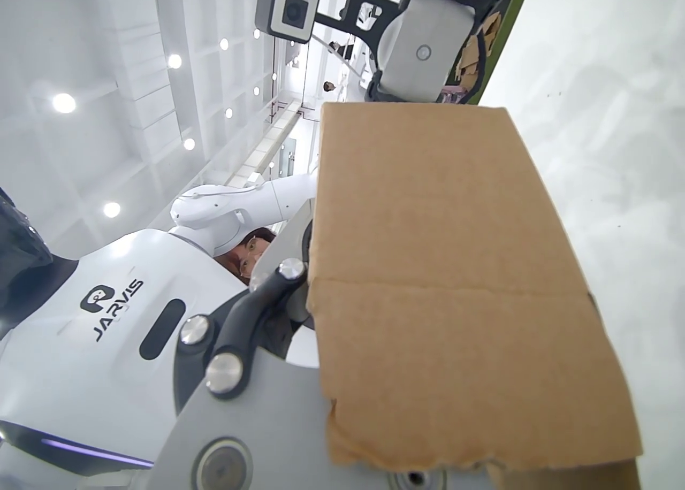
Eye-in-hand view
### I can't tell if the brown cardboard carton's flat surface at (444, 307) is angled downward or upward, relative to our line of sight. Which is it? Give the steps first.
Normal (right, down, forward): (0.06, -0.42, -0.90)
Result: upward

